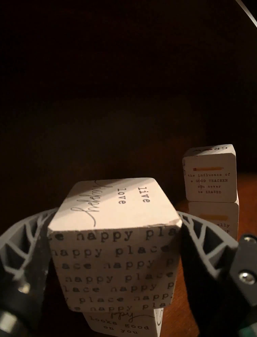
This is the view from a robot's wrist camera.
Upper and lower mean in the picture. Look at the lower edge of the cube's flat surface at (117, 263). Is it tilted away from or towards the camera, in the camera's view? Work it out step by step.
Normal (right, down, forward): x=0.12, y=0.26, z=-0.96
Result: Away
